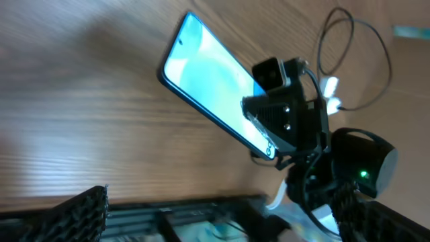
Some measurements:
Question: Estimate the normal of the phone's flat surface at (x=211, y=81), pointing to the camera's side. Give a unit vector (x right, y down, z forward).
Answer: x=0.71, y=-0.12, z=-0.70

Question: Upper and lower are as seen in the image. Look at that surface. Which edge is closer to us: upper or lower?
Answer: lower

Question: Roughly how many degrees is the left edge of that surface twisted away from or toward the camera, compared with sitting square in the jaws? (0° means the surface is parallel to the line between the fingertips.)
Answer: toward by 45 degrees

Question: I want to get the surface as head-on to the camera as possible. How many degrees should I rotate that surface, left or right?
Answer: turn it left by 46 degrees

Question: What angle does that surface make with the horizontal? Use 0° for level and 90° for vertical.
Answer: 29 degrees

